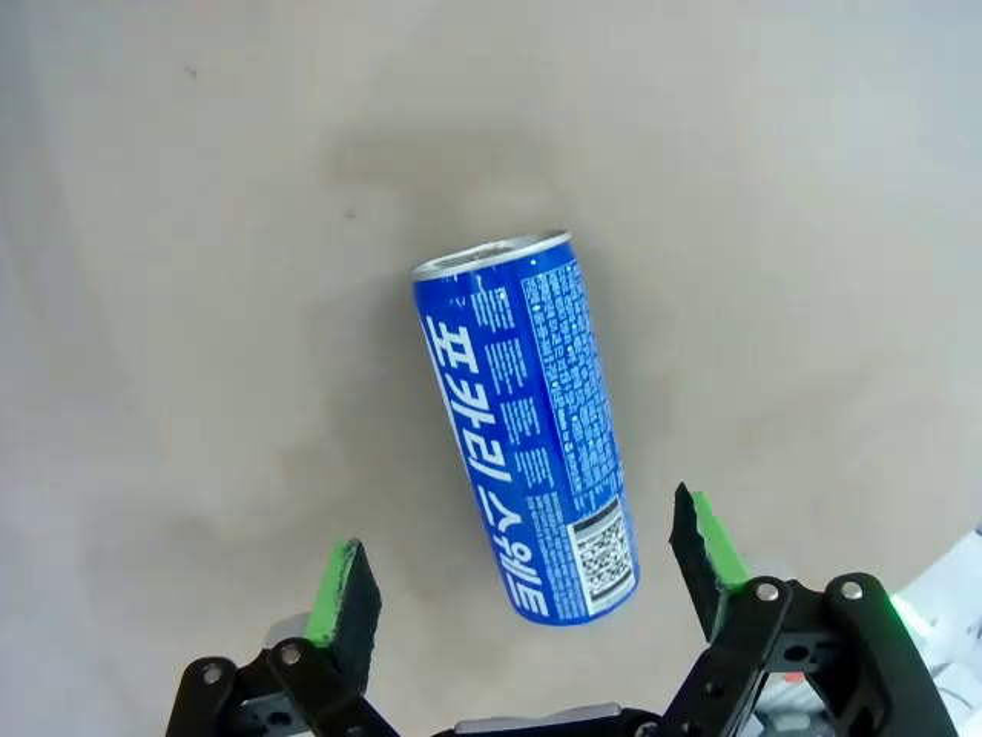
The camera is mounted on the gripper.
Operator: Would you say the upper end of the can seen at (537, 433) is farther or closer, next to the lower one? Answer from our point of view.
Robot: Closer
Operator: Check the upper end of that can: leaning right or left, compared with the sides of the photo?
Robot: Left
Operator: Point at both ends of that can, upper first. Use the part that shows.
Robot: (489, 243) and (582, 624)
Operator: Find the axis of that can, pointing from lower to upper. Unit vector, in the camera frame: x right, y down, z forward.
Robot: [-0.25, -0.93, -0.28]
